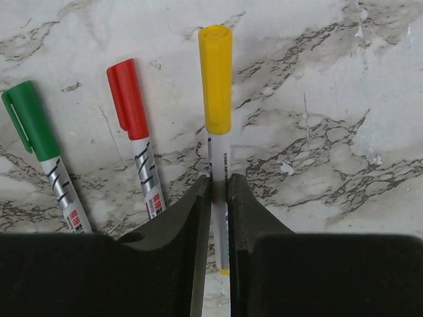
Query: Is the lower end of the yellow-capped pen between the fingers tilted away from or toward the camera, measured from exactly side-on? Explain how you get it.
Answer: Ends: lower (221, 274); upper (216, 25)
Axis, upper to lower (right, down, forward): x=0.03, y=0.76, z=0.65
Result: Away from the camera
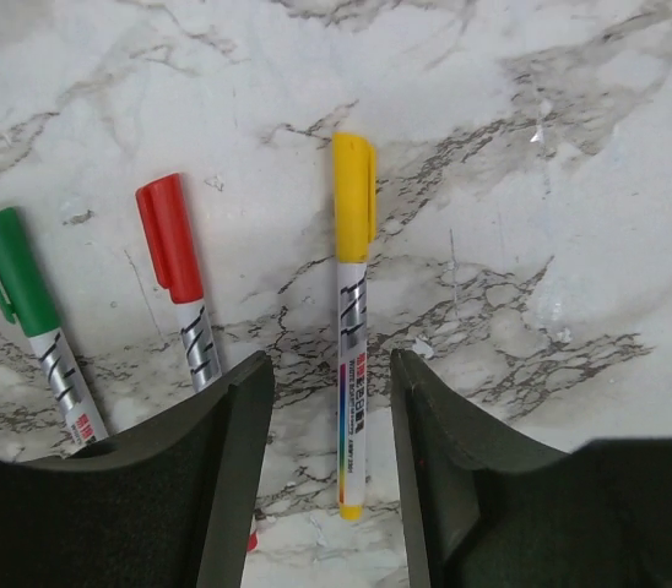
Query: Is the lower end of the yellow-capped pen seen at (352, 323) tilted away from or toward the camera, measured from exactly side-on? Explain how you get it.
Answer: Ends: lower (349, 520); upper (354, 132)
Axis, upper to lower (right, down, forward): x=-0.01, y=0.98, z=0.21
Result: Away from the camera
